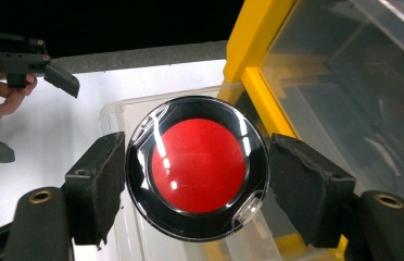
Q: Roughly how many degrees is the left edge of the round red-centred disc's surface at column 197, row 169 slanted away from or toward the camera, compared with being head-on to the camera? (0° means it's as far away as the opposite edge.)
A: 6° toward the camera.
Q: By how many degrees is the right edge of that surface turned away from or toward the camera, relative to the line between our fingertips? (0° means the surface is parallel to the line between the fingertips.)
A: 0°.
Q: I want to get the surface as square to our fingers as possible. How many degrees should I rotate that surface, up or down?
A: Turn it 30° down.
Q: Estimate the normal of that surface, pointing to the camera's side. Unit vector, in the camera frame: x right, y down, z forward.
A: [0.13, -0.20, -0.97]
